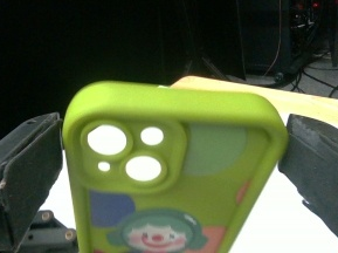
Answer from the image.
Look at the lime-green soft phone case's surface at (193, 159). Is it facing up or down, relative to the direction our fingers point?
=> down
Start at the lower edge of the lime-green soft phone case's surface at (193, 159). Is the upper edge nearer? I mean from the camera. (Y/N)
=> Y
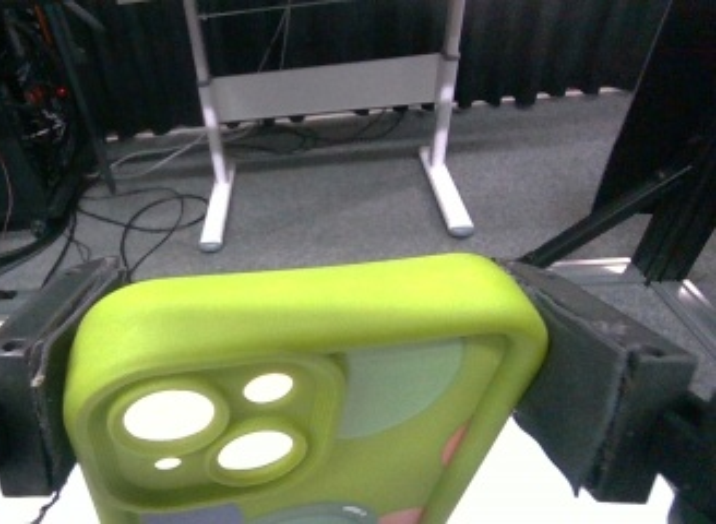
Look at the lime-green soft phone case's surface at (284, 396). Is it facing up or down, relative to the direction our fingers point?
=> down
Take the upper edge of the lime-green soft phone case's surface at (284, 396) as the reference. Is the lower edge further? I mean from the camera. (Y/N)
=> Y
